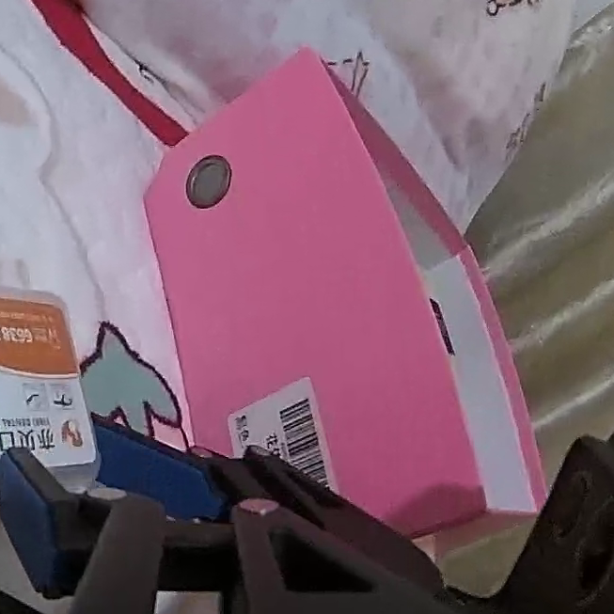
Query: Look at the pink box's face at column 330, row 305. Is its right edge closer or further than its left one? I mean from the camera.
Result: Closer.
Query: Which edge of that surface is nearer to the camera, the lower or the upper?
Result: The lower edge.
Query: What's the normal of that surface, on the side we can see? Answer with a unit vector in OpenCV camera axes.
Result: (-0.45, -0.25, -0.86)
